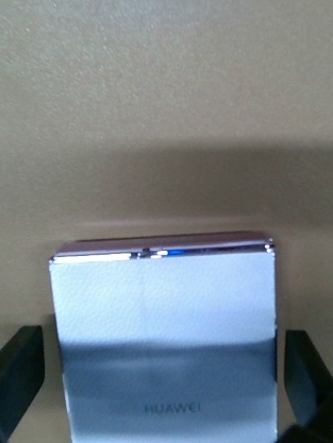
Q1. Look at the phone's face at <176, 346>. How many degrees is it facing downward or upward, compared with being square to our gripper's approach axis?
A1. 2° down.

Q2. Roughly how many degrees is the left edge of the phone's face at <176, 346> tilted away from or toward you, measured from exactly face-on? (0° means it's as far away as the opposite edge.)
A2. 2° away.

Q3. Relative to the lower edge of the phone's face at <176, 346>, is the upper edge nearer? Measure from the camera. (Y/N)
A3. Y

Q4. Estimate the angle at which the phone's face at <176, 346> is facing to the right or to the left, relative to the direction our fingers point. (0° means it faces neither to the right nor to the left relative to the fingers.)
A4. 0°.

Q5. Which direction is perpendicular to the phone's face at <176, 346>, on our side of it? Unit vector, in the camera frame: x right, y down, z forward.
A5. [-0.06, 0.22, -0.97]

